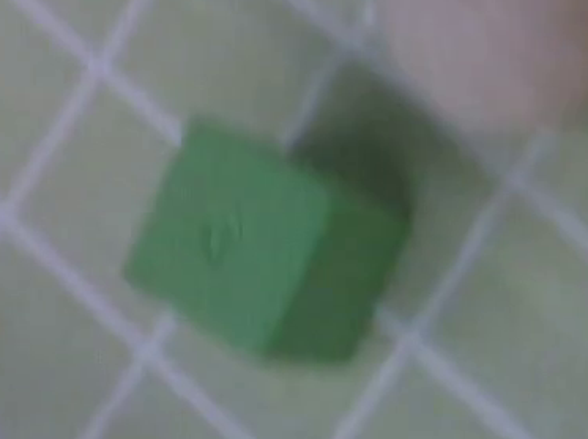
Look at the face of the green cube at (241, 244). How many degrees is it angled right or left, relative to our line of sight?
left by 31°

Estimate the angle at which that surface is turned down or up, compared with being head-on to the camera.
up by 7°

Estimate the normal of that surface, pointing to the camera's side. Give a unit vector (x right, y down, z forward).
[-0.48, -0.13, -0.87]

